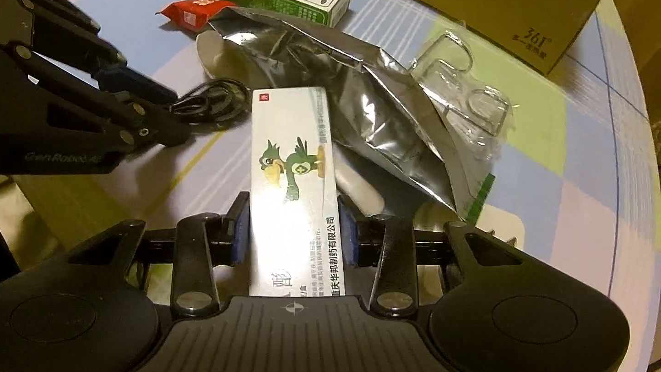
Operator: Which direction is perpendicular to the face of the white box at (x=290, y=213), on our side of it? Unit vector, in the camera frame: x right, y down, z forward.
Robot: x=0.02, y=-0.40, z=-0.92
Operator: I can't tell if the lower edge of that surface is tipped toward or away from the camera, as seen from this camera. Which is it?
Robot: toward
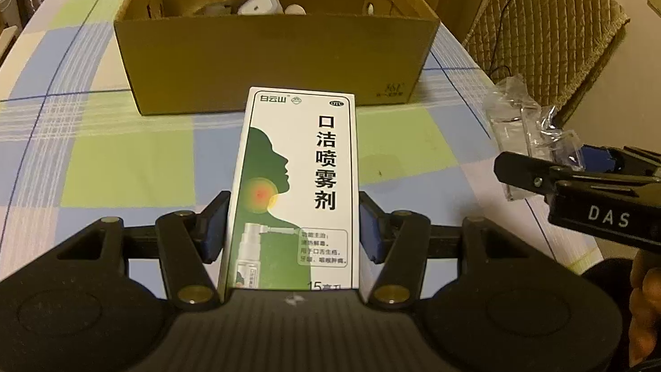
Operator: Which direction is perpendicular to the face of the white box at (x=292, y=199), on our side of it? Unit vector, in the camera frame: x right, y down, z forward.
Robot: x=0.15, y=-0.40, z=-0.90
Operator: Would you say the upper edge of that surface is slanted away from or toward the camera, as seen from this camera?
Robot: away
